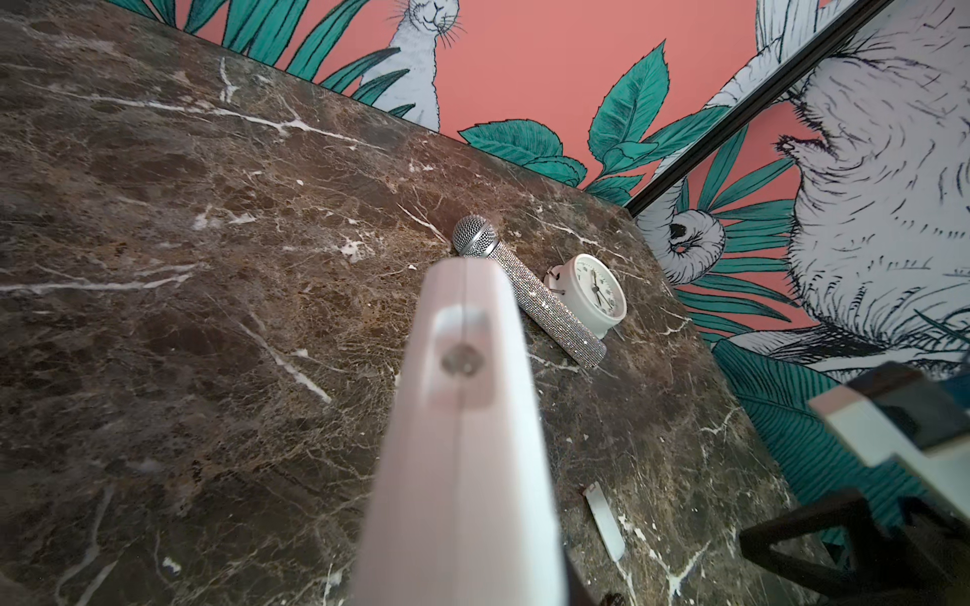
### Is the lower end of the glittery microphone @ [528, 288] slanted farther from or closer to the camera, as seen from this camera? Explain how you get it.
Ends: lower [598, 364]; upper [462, 217]
Axis, upper to lower (right, down, forward): [0.70, 0.69, 0.18]
Result: Farther from the camera

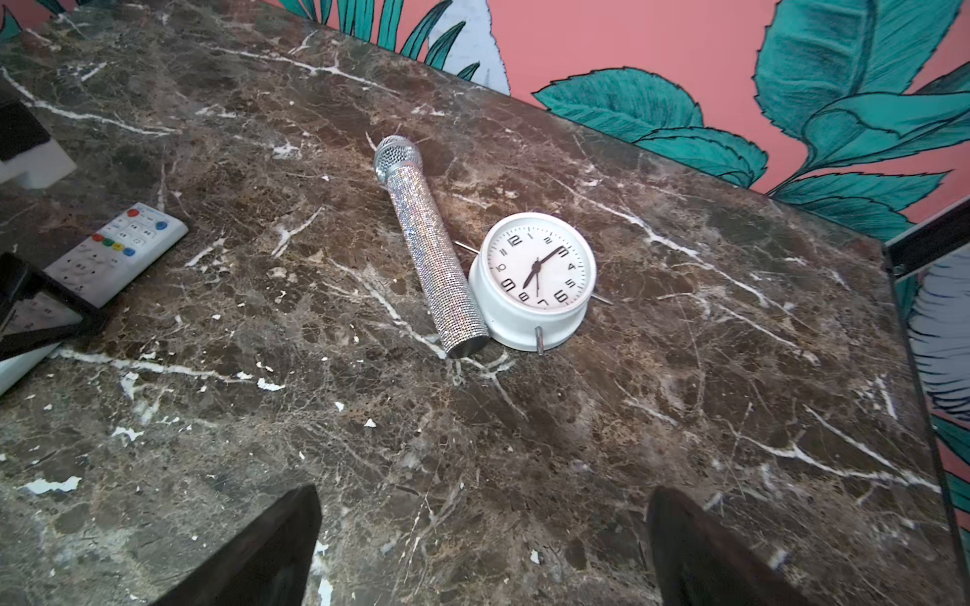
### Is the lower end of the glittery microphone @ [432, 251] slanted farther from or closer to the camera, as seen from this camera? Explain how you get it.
Ends: lower [470, 354]; upper [389, 136]
Axis, upper to lower (right, down, forward): [0.37, 0.84, -0.40]
Result: Closer to the camera

